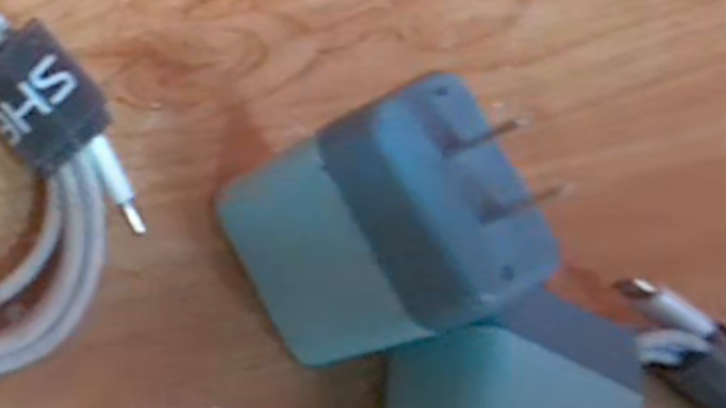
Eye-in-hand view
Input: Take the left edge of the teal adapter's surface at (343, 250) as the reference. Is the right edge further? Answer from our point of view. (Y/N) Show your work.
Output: Normal (right, down, forward): [-0.54, 0.29, -0.79]
Result: N
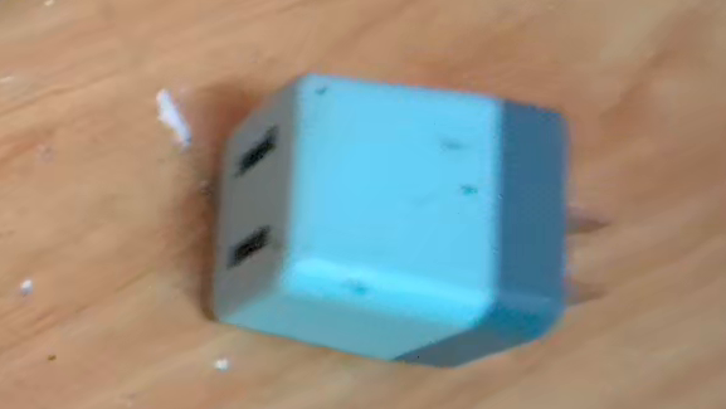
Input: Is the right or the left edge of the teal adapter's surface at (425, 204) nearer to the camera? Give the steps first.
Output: Normal (right, down, forward): [0.48, -0.36, -0.80]
Result: Left.
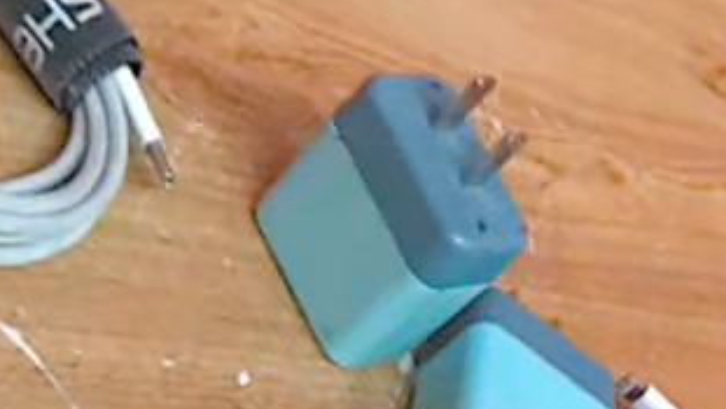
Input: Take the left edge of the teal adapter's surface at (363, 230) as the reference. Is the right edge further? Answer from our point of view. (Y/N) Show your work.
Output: Normal (right, down, forward): [-0.65, 0.04, -0.76]
Result: N
